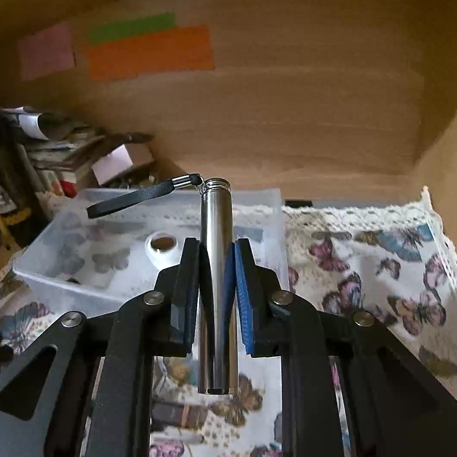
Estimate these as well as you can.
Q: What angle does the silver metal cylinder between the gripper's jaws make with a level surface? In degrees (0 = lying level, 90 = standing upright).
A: 25°
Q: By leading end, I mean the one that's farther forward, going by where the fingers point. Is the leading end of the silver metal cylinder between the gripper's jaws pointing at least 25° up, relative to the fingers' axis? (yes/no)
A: yes
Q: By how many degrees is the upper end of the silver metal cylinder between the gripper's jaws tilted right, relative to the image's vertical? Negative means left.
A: 0
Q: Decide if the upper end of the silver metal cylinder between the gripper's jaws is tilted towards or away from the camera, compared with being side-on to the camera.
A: away from the camera
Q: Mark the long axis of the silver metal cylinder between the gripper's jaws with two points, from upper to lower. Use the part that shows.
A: column 217, row 178 and column 216, row 394
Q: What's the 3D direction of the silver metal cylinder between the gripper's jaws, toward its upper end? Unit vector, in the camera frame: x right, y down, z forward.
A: (-0.02, -0.91, 0.41)
